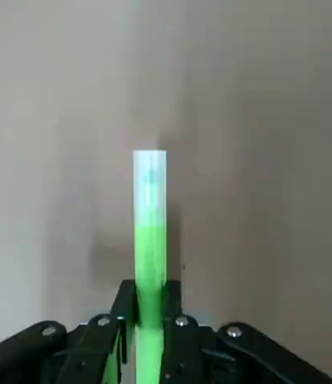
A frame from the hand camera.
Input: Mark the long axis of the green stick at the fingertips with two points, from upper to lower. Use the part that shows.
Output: (149, 150) and (150, 383)
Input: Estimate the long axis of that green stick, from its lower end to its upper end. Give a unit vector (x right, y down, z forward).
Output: [0.00, -1.00, 0.02]
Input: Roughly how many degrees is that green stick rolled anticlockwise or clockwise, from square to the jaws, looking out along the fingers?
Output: 0 degrees
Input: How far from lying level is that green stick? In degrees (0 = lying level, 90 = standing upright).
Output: 2 degrees
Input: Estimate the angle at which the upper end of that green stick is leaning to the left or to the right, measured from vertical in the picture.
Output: 0 degrees
